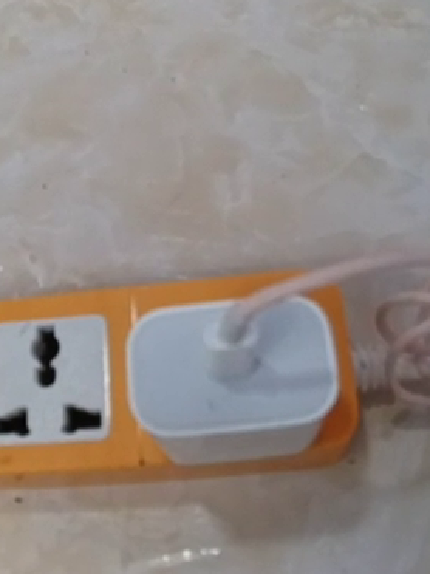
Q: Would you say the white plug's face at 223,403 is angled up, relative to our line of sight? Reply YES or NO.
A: YES
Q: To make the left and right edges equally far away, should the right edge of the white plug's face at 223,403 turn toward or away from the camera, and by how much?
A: Turn it away from the camera by 3 degrees
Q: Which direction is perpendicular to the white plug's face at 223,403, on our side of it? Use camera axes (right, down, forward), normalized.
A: [-0.06, -0.33, -0.94]
